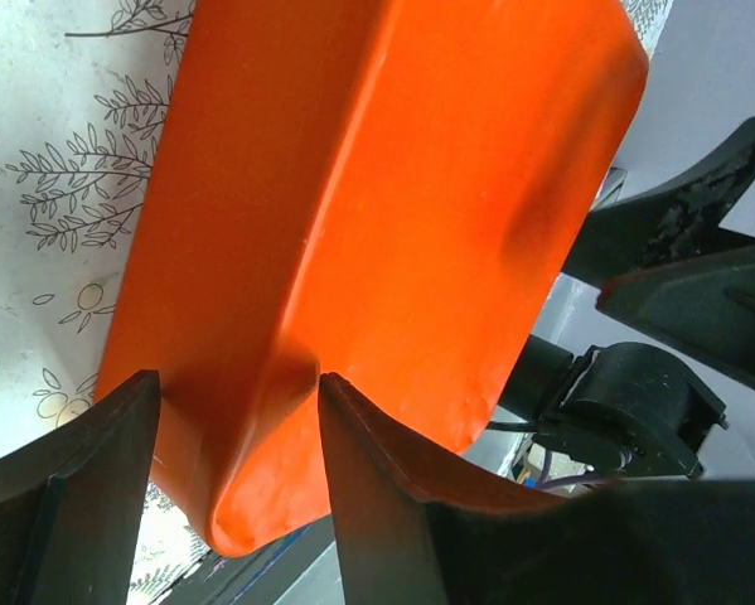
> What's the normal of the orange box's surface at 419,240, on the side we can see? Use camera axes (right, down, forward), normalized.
x=0.79, y=0.40, z=-0.45
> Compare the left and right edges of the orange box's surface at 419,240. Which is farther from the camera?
right
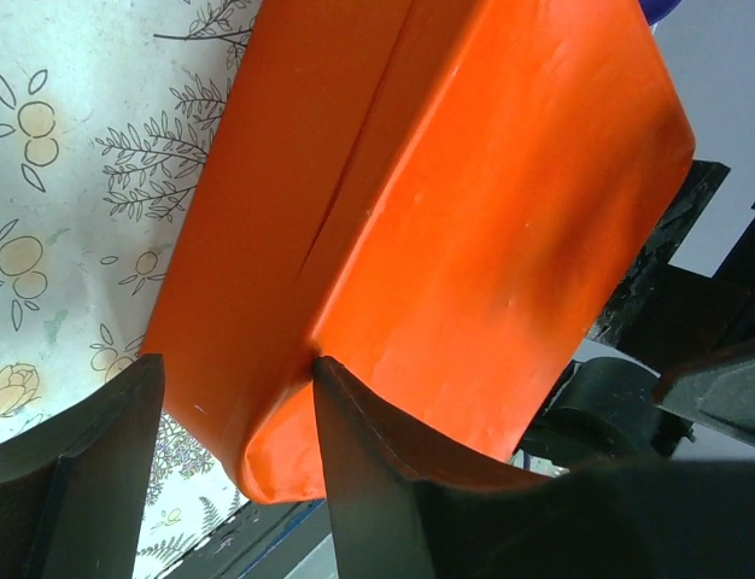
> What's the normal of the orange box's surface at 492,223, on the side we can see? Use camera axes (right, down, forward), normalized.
x=0.72, y=0.40, z=-0.57
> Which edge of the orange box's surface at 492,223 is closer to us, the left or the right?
left
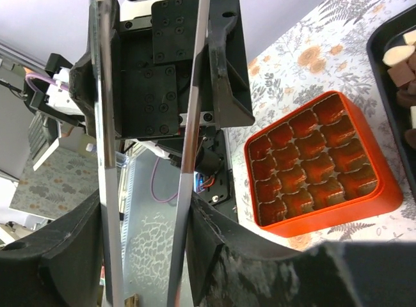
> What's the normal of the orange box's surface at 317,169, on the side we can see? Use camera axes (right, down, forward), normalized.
x=-0.69, y=-0.37, z=-0.62
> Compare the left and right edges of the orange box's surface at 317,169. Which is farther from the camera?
left
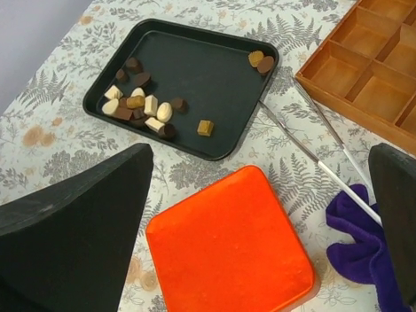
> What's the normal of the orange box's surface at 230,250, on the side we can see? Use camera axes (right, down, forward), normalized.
x=-0.35, y=-0.37, z=-0.86
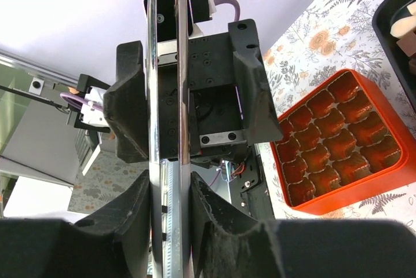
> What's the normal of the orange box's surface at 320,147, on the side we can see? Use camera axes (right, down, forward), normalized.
x=-0.80, y=-0.27, z=-0.54
